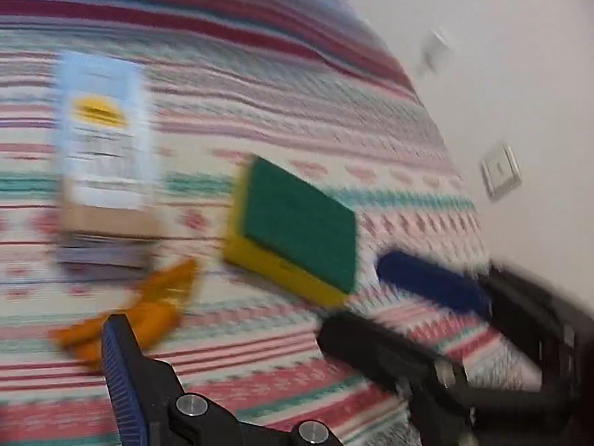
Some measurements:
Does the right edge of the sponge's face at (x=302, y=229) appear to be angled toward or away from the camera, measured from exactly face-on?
away
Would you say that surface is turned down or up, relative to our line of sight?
up
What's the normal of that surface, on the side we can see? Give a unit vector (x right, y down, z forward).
x=0.58, y=-0.45, z=-0.67
